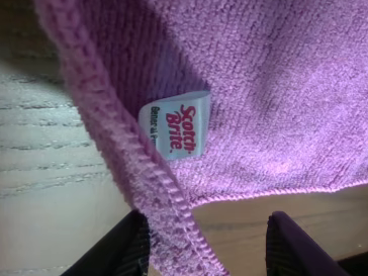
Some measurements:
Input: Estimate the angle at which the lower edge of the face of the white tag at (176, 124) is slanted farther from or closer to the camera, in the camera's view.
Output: 43 deg farther from the camera
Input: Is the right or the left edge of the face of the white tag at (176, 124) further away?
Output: the right edge
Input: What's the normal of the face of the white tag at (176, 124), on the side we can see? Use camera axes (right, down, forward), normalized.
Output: x=0.30, y=0.68, z=-0.67
